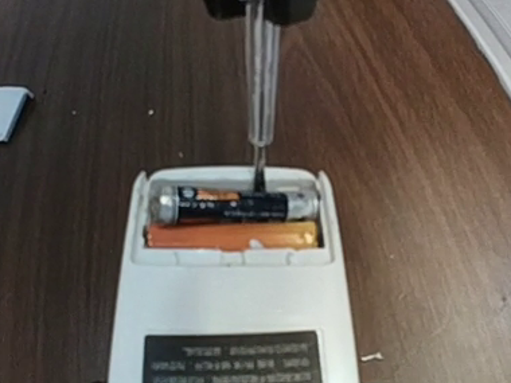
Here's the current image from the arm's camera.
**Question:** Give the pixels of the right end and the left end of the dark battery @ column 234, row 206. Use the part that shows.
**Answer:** column 318, row 207 and column 151, row 204

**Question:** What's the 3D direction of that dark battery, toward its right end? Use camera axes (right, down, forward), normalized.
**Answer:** [1.00, 0.01, 0.02]

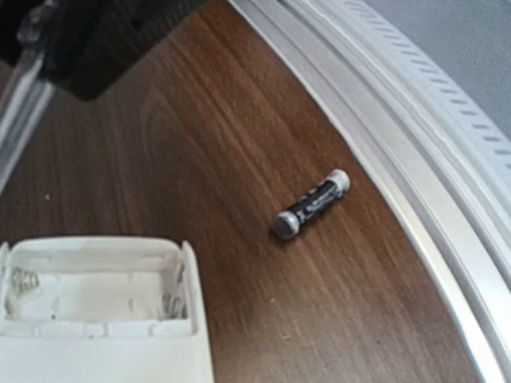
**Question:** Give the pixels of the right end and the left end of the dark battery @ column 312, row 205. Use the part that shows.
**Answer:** column 347, row 176 and column 276, row 233

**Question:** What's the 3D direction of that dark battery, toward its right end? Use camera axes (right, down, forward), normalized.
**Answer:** [0.65, -0.43, 0.62]

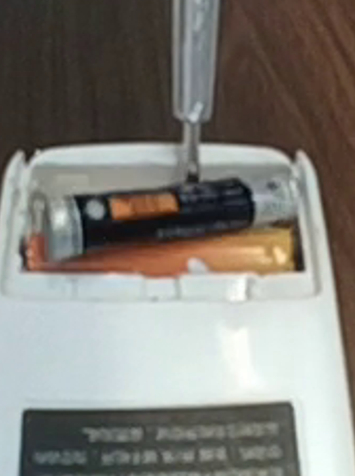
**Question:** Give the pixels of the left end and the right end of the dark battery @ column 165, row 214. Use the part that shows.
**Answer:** column 33, row 228 and column 296, row 198

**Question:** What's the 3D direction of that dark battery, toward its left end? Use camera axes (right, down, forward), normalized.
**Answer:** [-0.97, 0.12, -0.19]

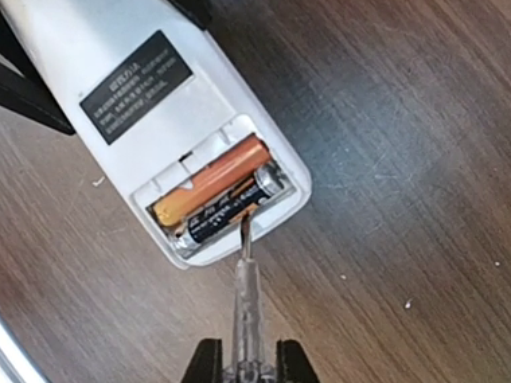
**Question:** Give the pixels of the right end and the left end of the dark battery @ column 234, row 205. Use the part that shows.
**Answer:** column 279, row 174 and column 188, row 235

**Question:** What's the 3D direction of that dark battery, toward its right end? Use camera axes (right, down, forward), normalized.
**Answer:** [0.79, -0.54, -0.30]

